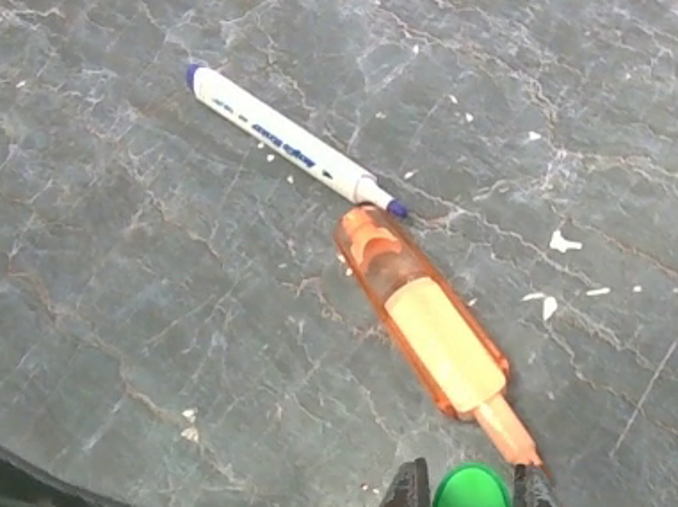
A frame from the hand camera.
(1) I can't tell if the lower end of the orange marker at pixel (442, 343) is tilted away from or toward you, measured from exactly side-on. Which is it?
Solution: Toward me
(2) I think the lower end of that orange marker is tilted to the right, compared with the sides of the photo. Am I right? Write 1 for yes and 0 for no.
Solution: 1
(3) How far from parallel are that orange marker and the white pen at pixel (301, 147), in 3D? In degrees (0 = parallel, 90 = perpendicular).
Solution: 20°
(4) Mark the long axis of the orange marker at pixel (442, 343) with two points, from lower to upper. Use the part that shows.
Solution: (530, 471) and (352, 210)
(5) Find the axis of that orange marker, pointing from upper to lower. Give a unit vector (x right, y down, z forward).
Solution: (0.46, 0.71, -0.53)
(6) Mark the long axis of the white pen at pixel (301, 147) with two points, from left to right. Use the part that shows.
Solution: (185, 71) and (406, 216)
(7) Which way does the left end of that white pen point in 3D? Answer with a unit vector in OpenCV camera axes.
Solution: (-0.72, -0.50, 0.49)
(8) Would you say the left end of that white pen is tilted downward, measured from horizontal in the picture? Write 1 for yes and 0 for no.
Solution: 0
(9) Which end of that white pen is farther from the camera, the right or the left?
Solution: The left end
